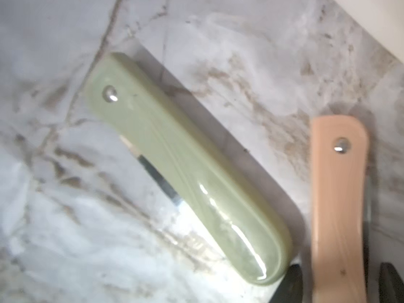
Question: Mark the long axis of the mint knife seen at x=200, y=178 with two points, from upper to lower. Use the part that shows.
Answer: x=97, y=59 and x=283, y=273

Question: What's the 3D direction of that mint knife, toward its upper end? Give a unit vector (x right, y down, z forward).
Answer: [-0.60, -0.73, 0.35]

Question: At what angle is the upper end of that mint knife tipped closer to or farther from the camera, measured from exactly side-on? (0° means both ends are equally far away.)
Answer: Farther by 20 degrees

